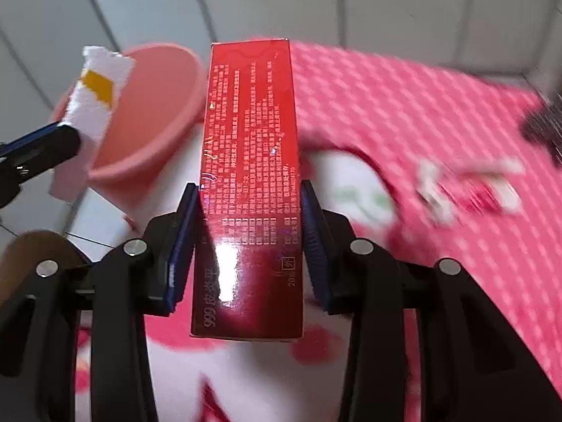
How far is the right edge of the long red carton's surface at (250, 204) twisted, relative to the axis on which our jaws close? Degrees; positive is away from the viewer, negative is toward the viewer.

-7

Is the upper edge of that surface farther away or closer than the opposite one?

farther away

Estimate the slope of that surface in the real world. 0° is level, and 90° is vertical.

14°

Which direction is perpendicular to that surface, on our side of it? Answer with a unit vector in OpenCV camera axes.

x=-0.01, y=-0.19, z=-0.98

